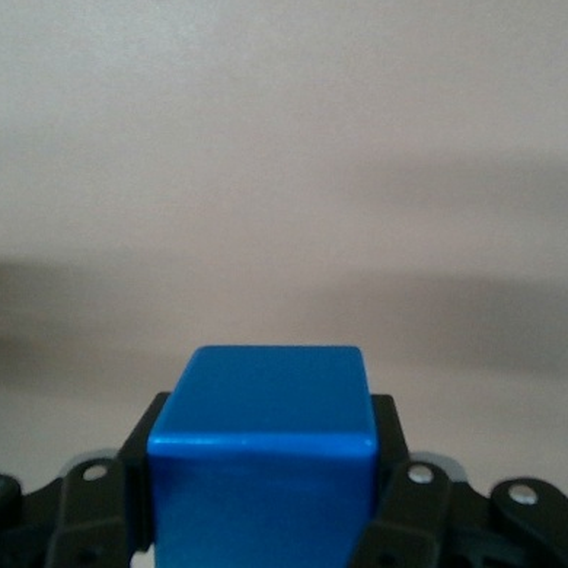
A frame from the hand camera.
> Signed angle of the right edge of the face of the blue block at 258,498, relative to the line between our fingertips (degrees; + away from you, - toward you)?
-3
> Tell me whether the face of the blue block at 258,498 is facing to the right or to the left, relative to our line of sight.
To the left
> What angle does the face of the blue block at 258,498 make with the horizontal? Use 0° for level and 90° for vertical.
4°
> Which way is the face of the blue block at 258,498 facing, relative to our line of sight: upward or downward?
Downward
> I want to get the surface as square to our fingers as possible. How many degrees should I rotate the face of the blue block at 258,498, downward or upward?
Turn it 7° upward
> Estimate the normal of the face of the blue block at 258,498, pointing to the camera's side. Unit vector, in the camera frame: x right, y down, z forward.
(-0.09, 0.35, -0.93)
